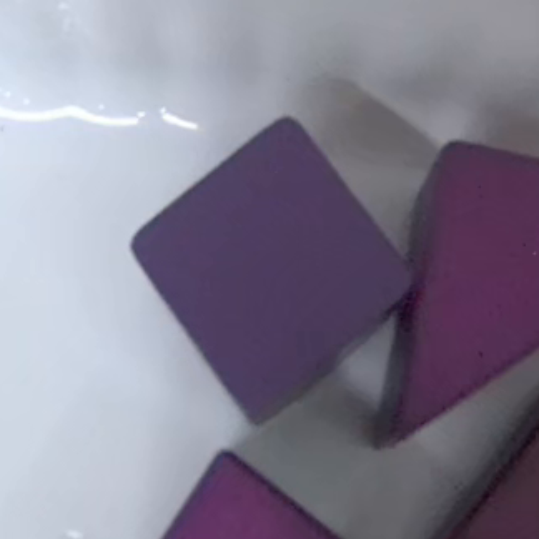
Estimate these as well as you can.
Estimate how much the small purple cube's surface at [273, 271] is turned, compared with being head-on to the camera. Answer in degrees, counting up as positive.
7

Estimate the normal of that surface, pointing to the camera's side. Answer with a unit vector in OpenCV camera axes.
[0.03, -0.12, -0.99]

